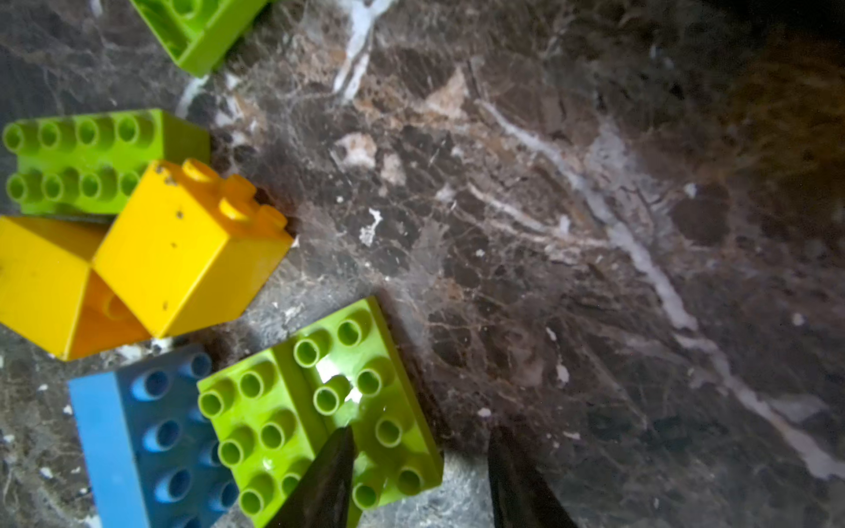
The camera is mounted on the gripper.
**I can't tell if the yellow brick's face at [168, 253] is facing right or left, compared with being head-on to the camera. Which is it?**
left

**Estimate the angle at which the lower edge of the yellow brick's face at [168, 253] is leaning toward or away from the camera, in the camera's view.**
away by 2°

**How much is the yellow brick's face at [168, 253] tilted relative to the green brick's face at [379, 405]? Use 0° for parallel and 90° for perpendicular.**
4°

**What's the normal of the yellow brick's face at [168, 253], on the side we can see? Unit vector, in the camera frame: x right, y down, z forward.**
[-0.15, 0.03, -0.99]

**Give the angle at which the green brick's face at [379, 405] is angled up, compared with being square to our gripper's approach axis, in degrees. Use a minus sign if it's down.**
27

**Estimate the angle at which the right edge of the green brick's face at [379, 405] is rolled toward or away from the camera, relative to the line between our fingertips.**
toward by 8°

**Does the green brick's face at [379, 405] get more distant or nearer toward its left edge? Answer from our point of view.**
more distant

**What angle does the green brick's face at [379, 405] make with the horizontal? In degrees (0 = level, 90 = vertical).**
4°

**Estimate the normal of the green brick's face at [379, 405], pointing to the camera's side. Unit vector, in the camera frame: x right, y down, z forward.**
[-0.12, -0.03, -0.99]

